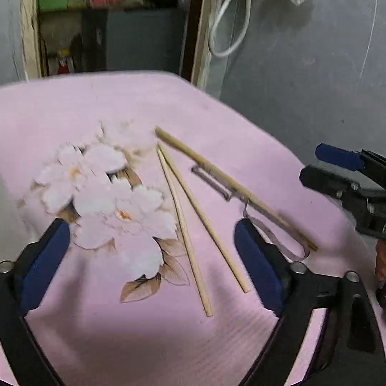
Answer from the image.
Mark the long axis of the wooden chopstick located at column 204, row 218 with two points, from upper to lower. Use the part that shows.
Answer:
column 158, row 144 and column 247, row 292
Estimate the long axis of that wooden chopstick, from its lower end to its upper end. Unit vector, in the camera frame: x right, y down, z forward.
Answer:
x=-0.46, y=-0.72, z=0.52
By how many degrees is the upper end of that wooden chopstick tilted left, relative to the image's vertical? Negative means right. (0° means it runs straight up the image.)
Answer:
31
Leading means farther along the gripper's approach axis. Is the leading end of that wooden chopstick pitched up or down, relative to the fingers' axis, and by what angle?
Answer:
up by 26 degrees
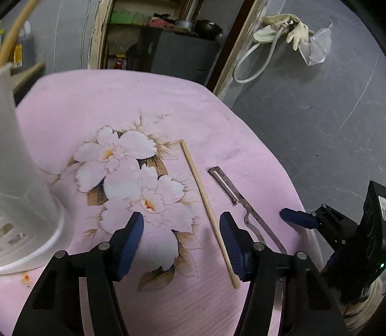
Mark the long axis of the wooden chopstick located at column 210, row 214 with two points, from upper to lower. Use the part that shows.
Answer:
column 181, row 139 and column 236, row 289
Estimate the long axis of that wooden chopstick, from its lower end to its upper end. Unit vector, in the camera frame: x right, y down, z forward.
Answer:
x=-0.31, y=-0.79, z=0.53
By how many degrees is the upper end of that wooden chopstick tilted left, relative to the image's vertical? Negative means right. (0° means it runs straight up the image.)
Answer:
20
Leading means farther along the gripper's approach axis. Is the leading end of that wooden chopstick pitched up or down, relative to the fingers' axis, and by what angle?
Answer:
up by 41 degrees
